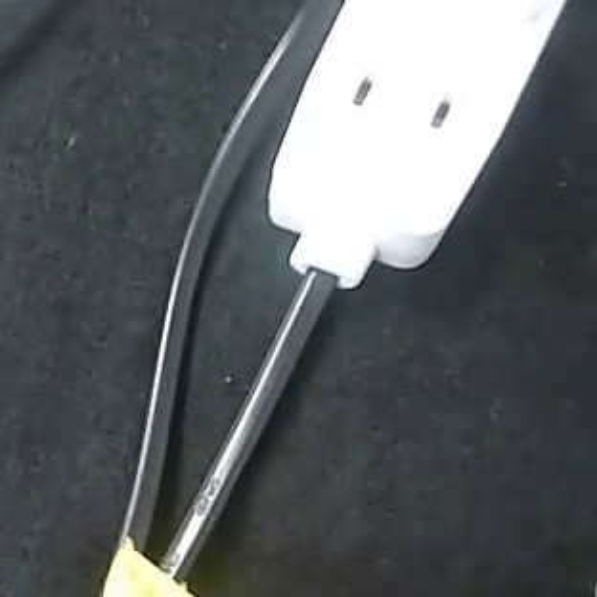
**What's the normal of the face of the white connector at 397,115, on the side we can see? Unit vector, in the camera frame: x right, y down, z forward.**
x=0.05, y=-0.17, z=-0.98

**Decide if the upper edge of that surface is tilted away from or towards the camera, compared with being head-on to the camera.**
away

